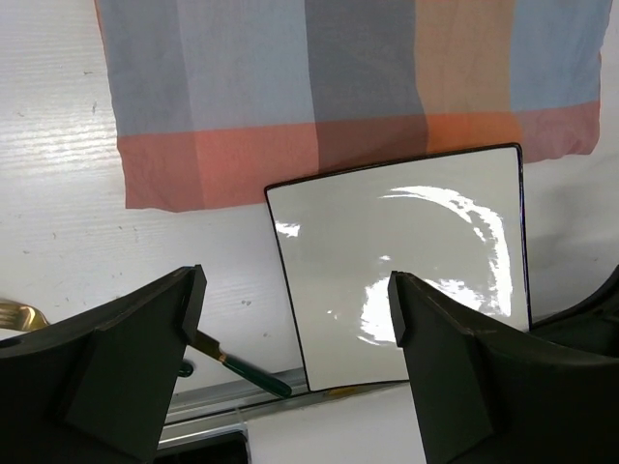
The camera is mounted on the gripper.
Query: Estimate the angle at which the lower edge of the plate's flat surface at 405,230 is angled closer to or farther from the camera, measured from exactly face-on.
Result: Farther from the camera by 22°
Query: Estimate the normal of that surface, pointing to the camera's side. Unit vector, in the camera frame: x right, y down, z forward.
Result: (-0.14, 0.38, -0.91)
